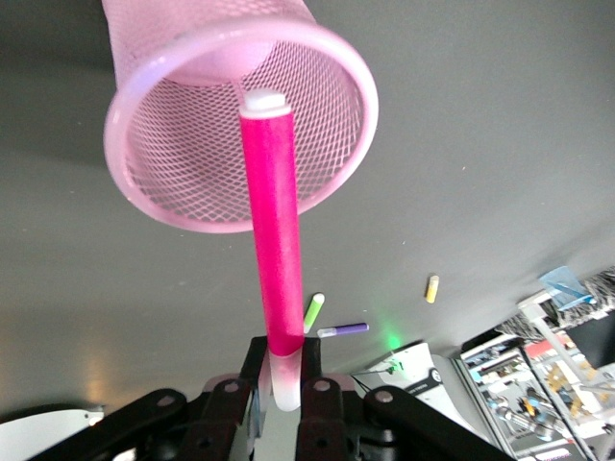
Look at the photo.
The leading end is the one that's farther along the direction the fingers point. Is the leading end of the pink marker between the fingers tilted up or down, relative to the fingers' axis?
Down

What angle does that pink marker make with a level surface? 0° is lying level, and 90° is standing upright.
23°

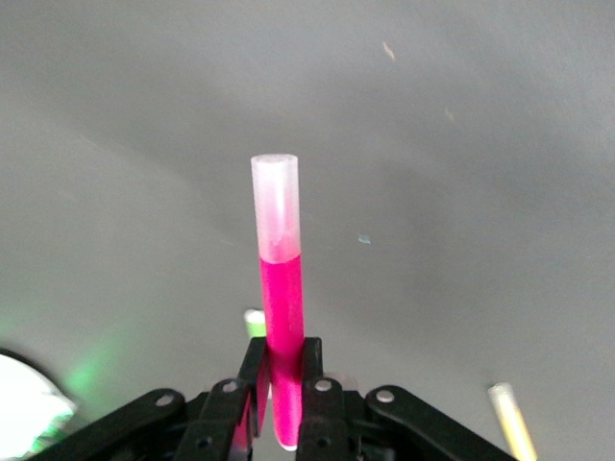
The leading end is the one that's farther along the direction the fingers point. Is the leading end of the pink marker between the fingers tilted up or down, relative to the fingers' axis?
Down

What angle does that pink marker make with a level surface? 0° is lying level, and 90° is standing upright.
11°

